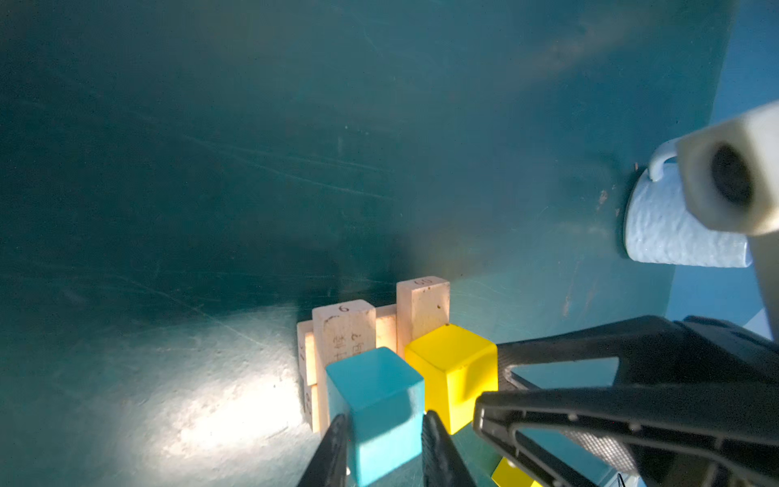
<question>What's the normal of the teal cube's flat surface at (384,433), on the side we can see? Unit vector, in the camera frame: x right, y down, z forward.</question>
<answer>[0.48, 0.08, -0.87]</answer>
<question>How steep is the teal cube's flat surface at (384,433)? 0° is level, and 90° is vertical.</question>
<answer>4 degrees</answer>
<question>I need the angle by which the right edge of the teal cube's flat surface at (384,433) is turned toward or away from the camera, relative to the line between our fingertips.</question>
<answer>27 degrees away from the camera</answer>
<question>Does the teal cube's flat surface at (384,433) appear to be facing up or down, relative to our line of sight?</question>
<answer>down</answer>
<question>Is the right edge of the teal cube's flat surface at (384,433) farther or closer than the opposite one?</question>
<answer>farther</answer>
